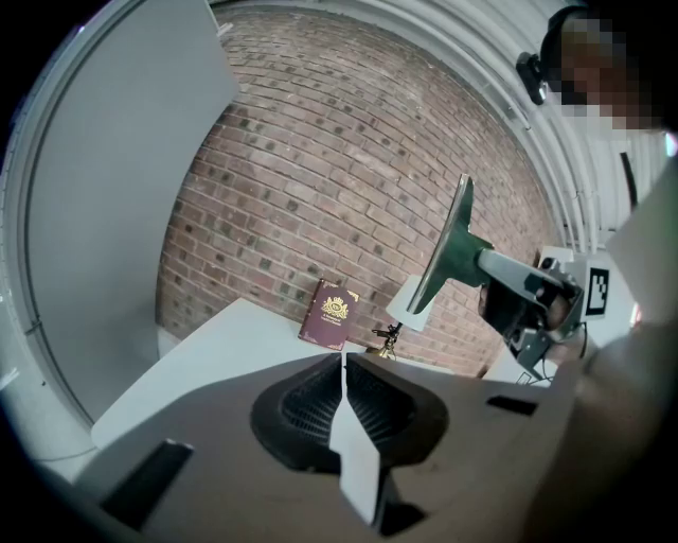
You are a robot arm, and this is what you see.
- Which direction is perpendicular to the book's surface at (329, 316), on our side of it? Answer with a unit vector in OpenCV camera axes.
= [0.34, -0.20, -0.92]
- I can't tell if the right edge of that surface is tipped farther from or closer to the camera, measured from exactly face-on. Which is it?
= Farther from the camera
